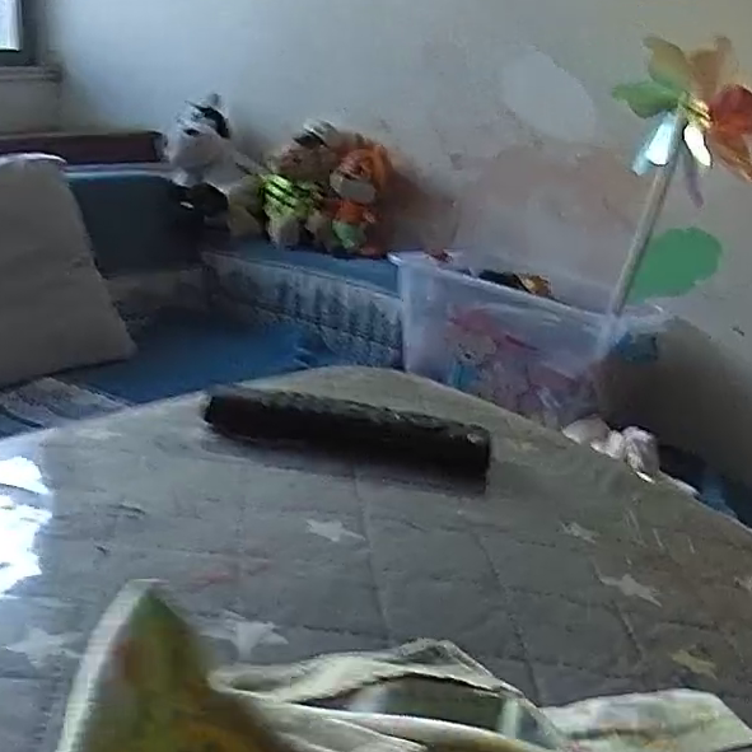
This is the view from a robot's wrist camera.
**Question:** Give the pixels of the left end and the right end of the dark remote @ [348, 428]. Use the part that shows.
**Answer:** [204, 407] and [490, 455]

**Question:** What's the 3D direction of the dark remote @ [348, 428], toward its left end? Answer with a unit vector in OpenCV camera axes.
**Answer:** (-0.99, -0.13, 0.06)

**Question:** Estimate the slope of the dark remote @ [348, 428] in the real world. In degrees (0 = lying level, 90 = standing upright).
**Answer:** 1°.

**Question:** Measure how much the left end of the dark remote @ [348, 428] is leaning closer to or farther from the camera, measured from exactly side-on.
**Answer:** Farther from the camera by 5°.

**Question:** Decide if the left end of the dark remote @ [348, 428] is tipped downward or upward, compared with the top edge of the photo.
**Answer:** Upward.

